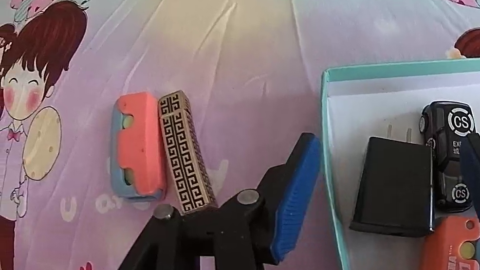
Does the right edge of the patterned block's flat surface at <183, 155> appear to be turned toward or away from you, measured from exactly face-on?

Toward me.

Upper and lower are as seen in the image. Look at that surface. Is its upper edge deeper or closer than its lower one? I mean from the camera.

Deeper.

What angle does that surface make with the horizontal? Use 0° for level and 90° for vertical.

3 deg.

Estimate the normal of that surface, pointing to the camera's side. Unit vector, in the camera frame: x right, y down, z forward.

x=-0.23, y=-0.35, z=-0.91

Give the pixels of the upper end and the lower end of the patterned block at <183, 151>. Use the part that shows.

<172, 91> and <200, 210>

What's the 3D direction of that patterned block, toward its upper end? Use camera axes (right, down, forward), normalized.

x=-0.28, y=-0.87, z=0.41

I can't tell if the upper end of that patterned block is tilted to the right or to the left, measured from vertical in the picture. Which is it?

To the left.

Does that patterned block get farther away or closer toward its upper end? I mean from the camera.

Farther away.

